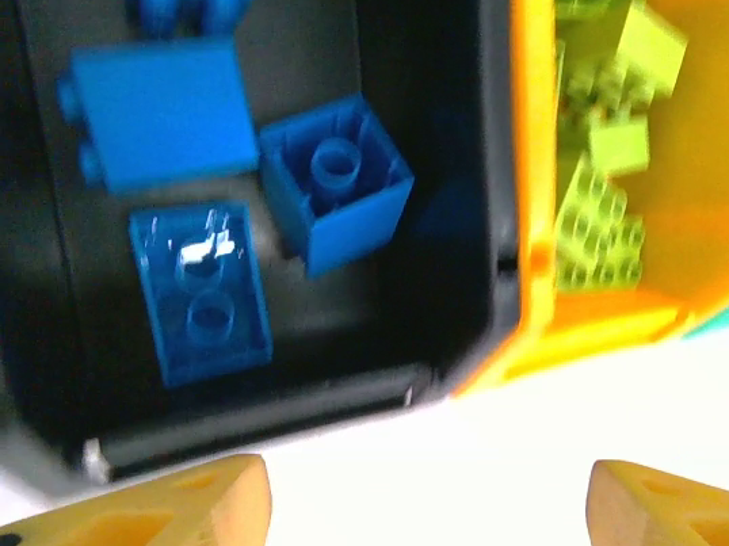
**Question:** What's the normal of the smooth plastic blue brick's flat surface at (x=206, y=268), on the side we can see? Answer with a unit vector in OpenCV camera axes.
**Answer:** [0.35, 0.13, -0.93]

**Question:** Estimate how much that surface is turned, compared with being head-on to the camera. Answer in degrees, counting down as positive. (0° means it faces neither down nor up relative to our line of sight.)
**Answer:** 7

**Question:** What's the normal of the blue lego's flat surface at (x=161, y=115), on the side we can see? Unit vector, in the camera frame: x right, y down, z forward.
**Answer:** [0.37, 0.11, -0.92]

